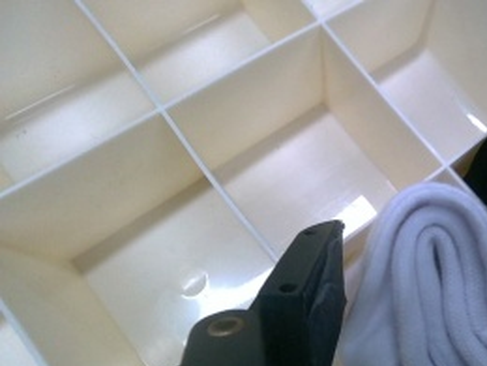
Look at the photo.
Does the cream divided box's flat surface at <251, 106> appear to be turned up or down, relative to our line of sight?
Down.
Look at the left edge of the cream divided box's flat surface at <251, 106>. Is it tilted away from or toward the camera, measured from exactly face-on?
Toward.
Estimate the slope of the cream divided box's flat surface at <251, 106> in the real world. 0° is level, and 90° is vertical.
87°.
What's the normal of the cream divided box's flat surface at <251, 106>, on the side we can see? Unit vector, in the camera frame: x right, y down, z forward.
(0.54, 0.73, -0.41)
